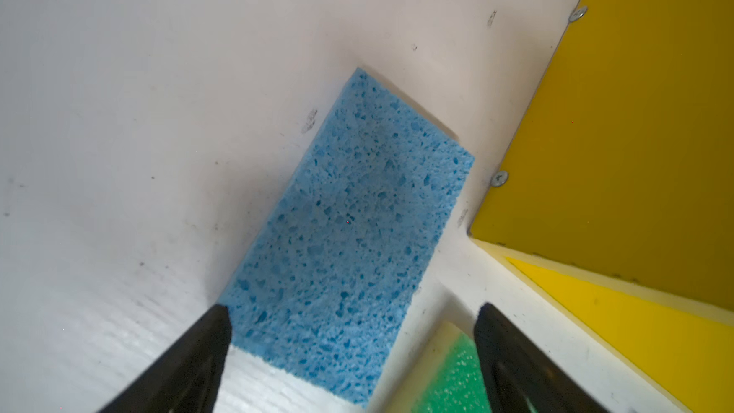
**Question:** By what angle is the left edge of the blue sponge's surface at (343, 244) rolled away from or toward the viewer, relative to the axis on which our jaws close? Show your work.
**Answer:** Normal (right, down, forward): x=0.32, y=0.04, z=-0.95
Line between the fingertips: x=1.00, y=-0.01, z=0.07
Result: 15 deg toward

